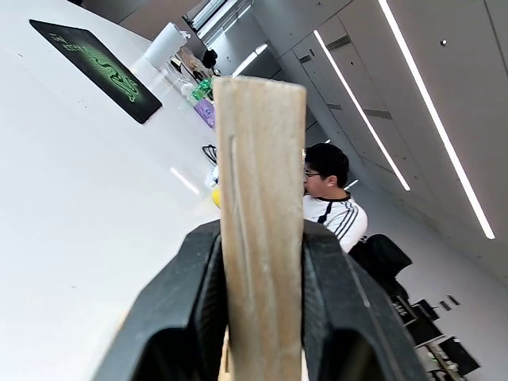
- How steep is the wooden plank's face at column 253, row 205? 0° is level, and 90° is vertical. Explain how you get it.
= Normal (right, down, forward): [-0.01, 0.07, -1.00]
Up: [0.76, -0.62, -0.20]
Result: 81°
